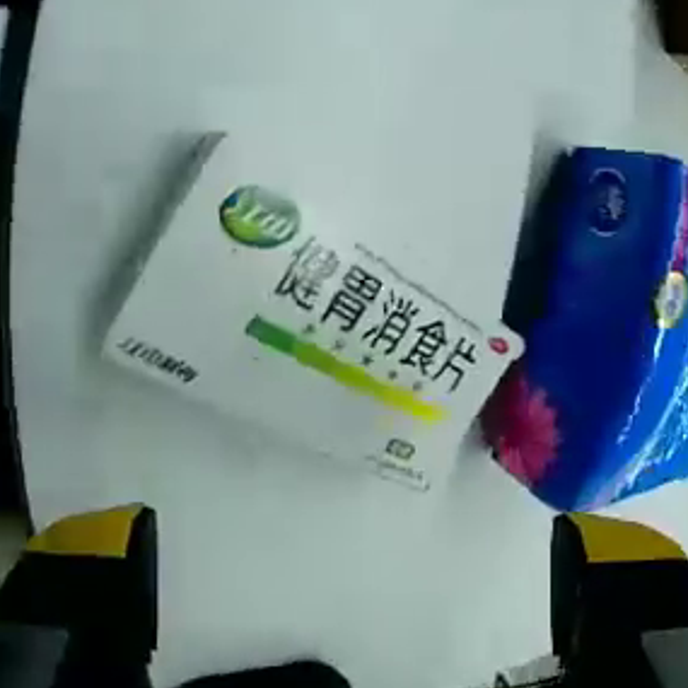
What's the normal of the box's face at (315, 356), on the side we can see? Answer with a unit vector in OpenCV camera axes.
x=0.32, y=0.35, z=-0.88
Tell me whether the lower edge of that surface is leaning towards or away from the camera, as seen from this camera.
Away.
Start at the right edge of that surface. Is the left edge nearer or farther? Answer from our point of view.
Nearer.
